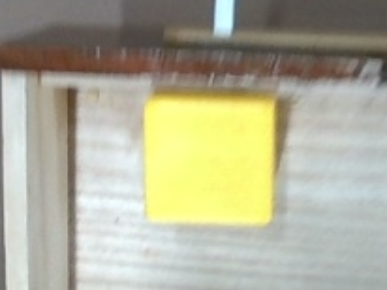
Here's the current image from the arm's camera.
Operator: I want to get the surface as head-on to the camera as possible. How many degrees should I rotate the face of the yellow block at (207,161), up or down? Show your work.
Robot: Normal (right, down, forward): [-0.15, 0.34, -0.93]
Result: turn it up by 22 degrees
